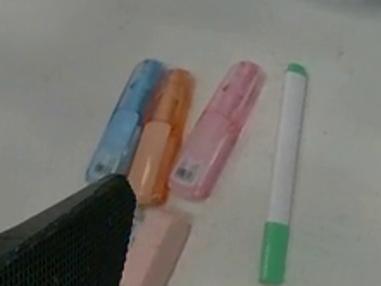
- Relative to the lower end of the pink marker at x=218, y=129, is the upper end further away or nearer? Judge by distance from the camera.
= Further away.
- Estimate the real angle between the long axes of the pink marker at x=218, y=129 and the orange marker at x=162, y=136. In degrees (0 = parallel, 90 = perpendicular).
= 13 degrees.
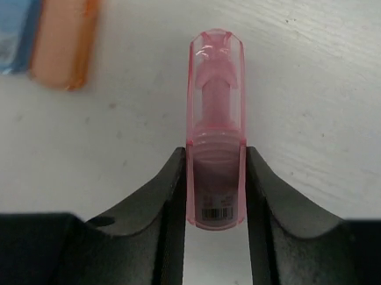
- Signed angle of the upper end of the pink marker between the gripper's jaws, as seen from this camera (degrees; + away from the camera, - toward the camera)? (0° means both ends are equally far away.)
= -7
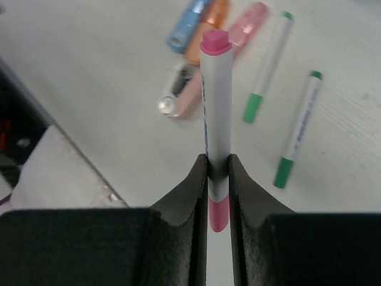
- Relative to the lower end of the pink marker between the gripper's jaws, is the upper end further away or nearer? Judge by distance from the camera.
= Nearer.
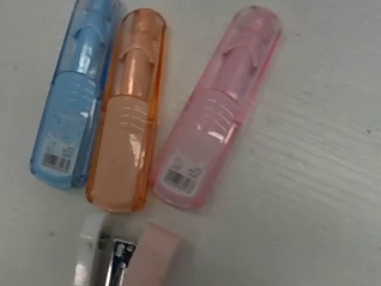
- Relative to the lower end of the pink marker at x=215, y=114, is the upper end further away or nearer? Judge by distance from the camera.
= Further away.
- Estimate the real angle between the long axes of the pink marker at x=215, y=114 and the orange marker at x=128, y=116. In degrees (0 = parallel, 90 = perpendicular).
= 14 degrees.
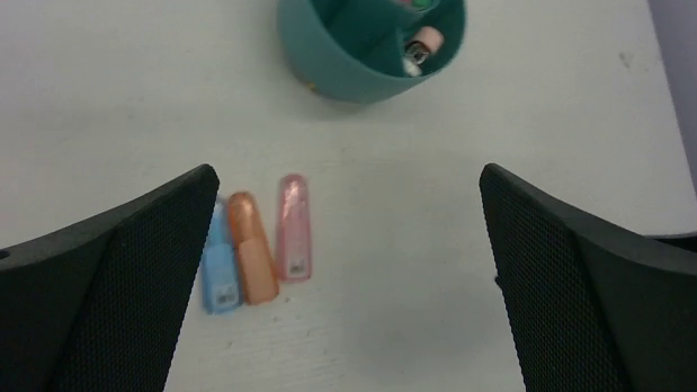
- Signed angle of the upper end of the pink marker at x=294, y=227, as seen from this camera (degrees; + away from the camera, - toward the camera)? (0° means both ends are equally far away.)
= 6
